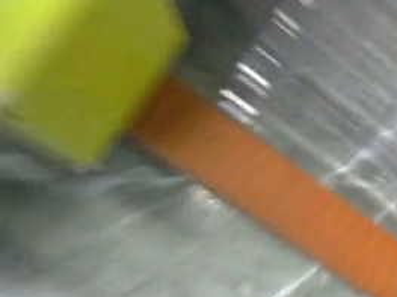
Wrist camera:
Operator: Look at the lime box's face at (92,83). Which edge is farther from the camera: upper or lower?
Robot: The lower edge
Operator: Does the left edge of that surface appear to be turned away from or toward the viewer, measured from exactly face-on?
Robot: Toward the viewer
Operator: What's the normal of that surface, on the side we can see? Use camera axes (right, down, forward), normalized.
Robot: [0.77, 0.57, -0.27]
